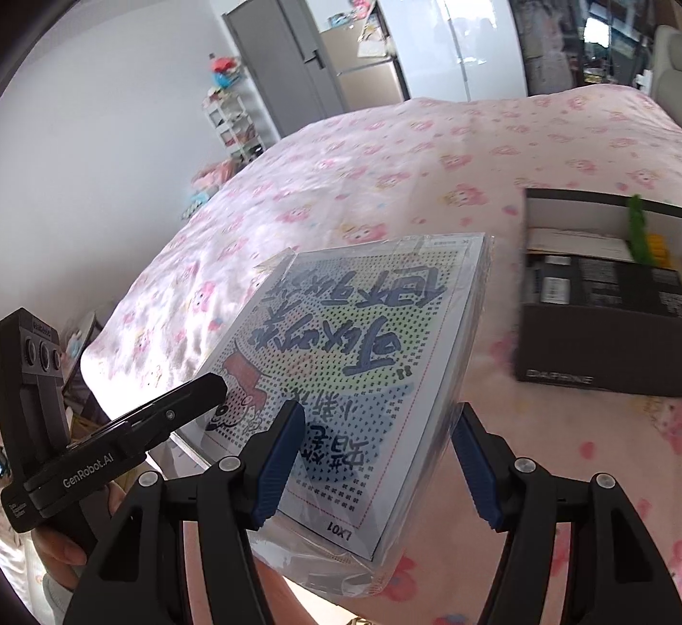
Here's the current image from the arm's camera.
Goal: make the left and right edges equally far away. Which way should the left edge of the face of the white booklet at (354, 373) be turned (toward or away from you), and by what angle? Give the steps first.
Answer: Normal (right, down, forward): (-0.45, -0.63, -0.64)
Result: Turn it toward me by 29°
